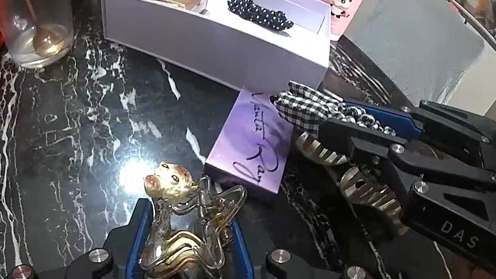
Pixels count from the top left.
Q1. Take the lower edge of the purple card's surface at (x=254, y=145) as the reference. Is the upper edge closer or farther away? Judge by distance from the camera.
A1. farther away

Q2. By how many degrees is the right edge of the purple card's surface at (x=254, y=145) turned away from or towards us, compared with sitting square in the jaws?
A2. 6 degrees away from us

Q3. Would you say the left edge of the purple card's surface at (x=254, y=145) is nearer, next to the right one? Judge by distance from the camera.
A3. yep

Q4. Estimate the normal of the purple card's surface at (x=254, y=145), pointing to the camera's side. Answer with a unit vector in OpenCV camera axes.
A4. (0.29, -0.62, -0.73)

